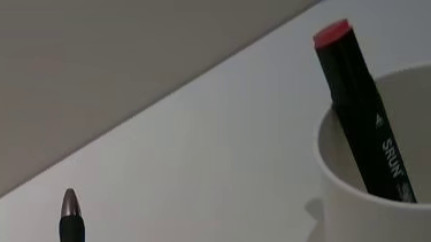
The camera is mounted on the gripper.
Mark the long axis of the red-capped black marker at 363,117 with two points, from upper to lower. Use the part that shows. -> 327,26 and 399,207
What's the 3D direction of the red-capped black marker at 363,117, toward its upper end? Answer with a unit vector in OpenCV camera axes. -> (-0.47, -0.86, -0.20)
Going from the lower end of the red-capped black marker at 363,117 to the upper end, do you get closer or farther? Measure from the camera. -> Closer.
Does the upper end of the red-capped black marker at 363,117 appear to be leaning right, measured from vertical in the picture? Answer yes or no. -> No.
